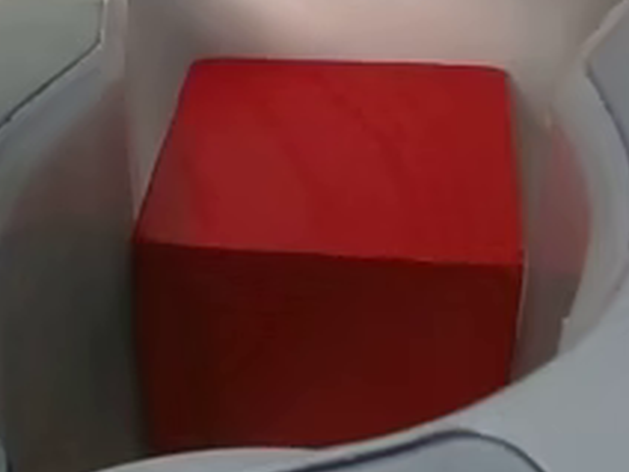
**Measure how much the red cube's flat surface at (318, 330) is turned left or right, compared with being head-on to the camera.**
3 degrees left

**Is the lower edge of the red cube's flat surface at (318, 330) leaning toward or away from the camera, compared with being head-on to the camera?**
away

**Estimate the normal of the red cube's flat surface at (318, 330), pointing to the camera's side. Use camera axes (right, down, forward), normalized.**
[-0.05, 0.55, -0.83]

